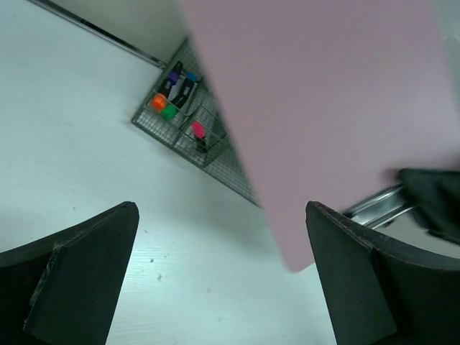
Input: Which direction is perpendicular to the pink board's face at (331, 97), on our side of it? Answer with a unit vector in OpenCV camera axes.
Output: x=0.18, y=0.03, z=-0.98
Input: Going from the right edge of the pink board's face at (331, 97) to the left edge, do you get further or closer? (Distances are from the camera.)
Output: Closer.
